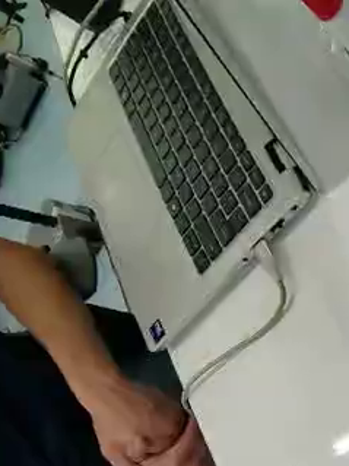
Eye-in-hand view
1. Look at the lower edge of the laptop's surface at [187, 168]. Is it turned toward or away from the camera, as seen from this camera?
toward
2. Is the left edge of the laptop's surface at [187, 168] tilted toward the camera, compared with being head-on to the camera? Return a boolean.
false
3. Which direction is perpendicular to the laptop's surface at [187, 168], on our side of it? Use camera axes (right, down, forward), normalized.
[-0.84, -0.22, -0.50]
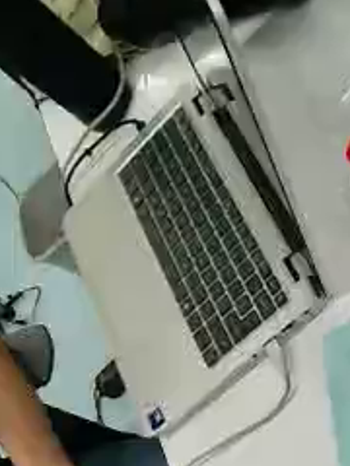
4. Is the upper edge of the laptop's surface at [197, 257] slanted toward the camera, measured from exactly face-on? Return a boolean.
false
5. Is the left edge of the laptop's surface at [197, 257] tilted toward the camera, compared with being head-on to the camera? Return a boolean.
false
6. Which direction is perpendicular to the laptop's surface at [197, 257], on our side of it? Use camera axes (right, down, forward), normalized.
[-0.69, -0.43, -0.58]
